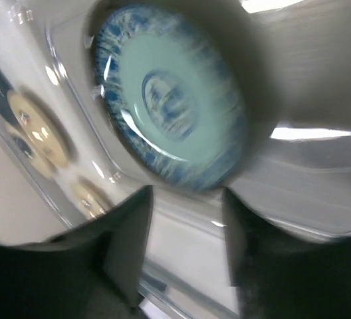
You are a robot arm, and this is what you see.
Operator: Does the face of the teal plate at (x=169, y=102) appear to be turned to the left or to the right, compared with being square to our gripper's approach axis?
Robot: To the left.
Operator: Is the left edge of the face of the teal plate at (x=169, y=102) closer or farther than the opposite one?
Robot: Farther.
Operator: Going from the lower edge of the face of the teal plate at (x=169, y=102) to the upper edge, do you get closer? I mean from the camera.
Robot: Yes.
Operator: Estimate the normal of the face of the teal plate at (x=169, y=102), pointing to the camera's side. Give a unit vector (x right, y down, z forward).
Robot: x=-0.63, y=0.48, z=-0.61
